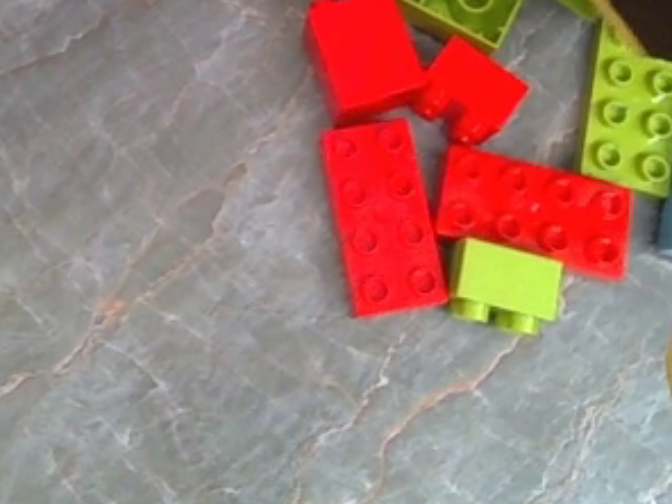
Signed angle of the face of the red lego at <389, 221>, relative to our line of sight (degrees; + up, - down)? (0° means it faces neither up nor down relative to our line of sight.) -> 7
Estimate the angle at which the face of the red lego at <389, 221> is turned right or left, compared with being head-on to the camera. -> 8° right
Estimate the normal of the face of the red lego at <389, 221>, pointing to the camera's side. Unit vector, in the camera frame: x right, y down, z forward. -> (0.08, -0.09, -0.99)
